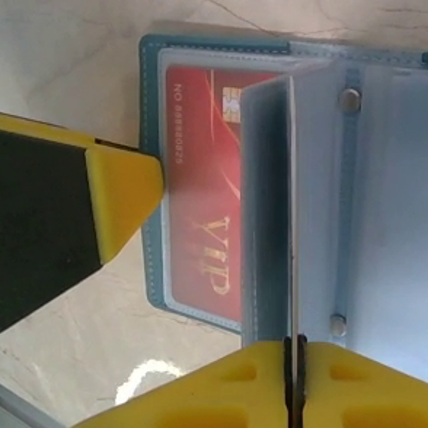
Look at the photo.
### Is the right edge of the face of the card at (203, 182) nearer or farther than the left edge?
Nearer

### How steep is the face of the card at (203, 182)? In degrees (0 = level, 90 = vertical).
2 degrees

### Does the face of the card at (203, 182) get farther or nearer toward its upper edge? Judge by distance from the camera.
Nearer

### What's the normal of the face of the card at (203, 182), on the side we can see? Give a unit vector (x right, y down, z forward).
[-0.63, 0.28, -0.72]

